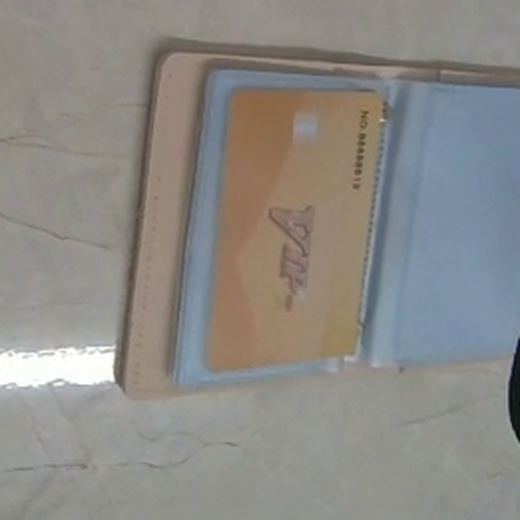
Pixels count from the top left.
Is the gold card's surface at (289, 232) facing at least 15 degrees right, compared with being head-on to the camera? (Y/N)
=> Y
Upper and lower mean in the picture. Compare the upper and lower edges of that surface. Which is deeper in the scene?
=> Lower
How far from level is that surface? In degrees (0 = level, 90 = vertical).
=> 1 degree
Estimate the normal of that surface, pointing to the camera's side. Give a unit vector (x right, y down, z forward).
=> (0.50, 0.33, -0.80)
